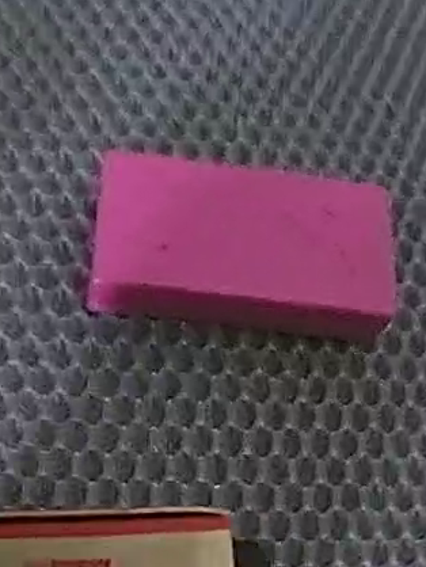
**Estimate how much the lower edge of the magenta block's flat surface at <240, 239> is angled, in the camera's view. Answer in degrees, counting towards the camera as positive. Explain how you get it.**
Normal (right, down, forward): (0.20, -0.42, -0.88)
Result: 29

